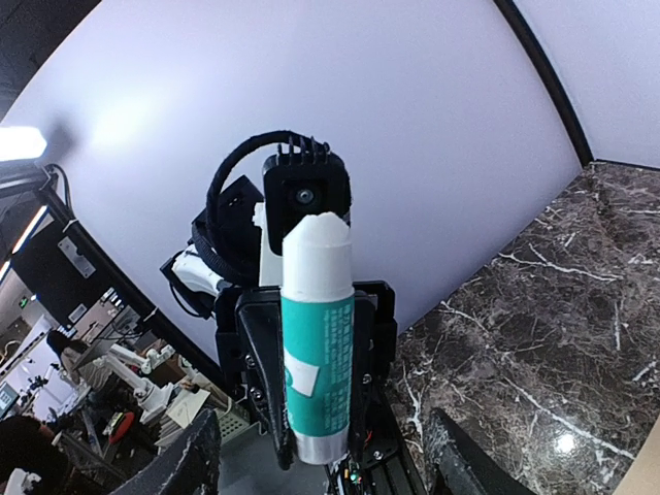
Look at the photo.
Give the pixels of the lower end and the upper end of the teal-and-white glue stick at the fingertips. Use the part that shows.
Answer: (322, 464) and (314, 213)
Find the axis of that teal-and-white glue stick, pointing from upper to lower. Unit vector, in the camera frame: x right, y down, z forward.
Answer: [0.02, 0.98, 0.20]
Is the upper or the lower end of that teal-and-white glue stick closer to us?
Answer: the upper end
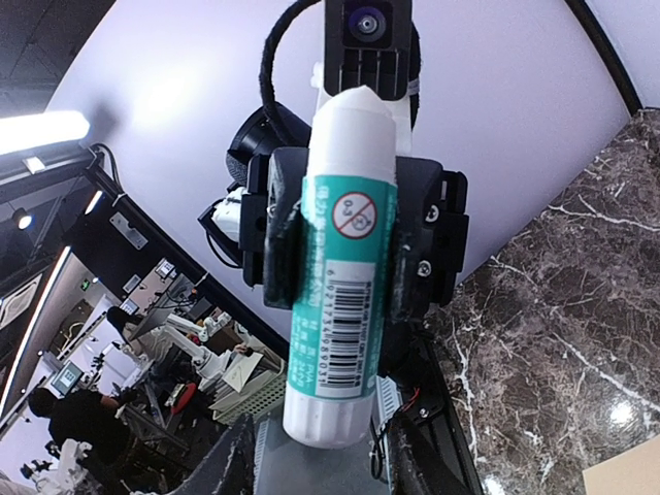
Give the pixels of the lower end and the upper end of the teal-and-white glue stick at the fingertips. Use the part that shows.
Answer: (320, 448) and (361, 86)
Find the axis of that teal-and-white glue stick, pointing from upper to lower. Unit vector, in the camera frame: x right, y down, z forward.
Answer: [-0.10, 0.99, 0.11]
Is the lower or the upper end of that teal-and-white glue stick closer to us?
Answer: the upper end
